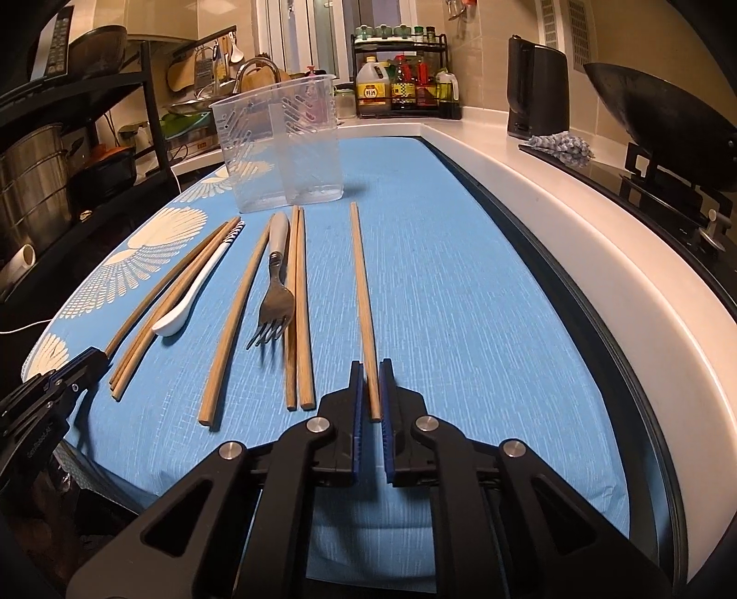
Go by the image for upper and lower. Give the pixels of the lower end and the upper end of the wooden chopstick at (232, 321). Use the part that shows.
(204, 425) and (272, 219)
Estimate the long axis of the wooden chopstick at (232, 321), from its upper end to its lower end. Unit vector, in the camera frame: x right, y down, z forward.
(0.12, 0.62, -0.78)
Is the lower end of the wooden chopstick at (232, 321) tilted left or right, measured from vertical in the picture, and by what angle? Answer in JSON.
{"direction": "left", "degrees": 18}
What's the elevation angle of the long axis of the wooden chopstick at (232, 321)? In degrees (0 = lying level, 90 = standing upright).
1 degree
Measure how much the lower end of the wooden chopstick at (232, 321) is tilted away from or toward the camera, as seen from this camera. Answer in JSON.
{"direction": "toward", "degrees": 53}
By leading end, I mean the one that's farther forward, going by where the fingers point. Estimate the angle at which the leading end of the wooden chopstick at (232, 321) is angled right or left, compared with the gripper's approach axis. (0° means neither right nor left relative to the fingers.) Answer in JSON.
{"direction": "left", "degrees": 8}
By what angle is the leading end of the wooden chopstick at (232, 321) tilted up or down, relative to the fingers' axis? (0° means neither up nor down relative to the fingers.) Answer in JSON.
{"direction": "up", "degrees": 24}
